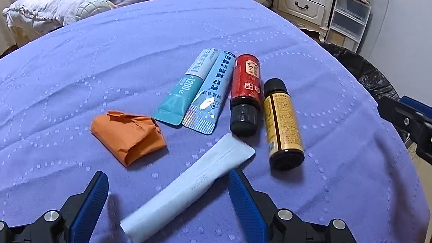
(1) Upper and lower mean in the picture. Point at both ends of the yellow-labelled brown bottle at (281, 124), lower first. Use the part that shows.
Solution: (288, 170) and (270, 78)
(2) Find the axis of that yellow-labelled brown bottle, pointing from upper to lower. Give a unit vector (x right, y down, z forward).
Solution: (-0.04, 0.78, -0.63)
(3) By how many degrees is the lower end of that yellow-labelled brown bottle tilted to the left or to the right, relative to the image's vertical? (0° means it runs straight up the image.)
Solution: to the right by 11 degrees
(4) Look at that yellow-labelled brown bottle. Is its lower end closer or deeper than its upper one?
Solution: closer
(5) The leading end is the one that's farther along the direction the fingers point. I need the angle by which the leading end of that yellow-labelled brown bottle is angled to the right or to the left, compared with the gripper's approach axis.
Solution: to the right by 13 degrees
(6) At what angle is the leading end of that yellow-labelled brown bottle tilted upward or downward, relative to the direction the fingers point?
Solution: upward by 37 degrees
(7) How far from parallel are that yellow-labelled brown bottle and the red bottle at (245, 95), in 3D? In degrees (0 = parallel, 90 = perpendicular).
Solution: 10 degrees
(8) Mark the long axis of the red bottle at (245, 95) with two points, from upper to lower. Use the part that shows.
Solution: (244, 54) and (244, 137)
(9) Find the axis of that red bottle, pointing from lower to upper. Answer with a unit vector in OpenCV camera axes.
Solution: (0.10, -0.87, 0.49)
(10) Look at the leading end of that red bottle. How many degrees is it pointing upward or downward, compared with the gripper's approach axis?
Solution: upward by 47 degrees
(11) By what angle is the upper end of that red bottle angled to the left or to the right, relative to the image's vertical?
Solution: 0 degrees
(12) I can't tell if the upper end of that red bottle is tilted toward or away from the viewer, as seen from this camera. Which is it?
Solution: away from the viewer
